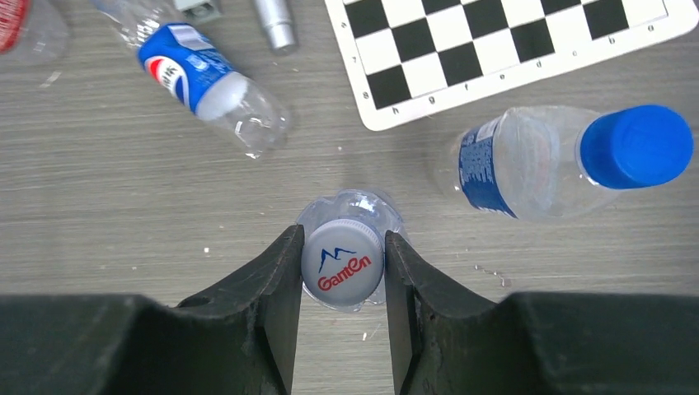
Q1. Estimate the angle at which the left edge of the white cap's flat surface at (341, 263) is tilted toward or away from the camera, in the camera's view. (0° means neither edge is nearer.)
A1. 1 degree toward the camera

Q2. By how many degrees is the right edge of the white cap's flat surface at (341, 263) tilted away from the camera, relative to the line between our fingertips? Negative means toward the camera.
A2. 2

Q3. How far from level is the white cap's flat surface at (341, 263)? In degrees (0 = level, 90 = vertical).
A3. 5 degrees

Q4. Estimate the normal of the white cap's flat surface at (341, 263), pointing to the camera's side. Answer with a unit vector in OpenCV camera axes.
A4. x=0.04, y=0.00, z=-1.00

